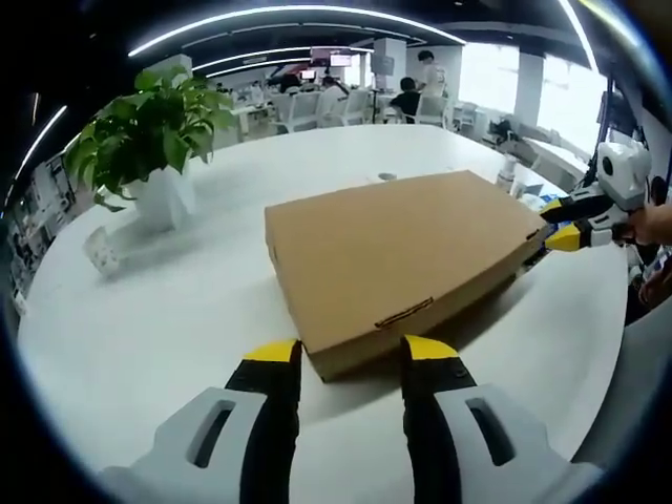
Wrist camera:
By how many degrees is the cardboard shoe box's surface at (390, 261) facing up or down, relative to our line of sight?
44° up
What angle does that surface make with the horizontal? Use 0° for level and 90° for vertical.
1°
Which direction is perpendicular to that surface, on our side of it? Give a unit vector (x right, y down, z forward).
(-0.05, -0.72, -0.69)
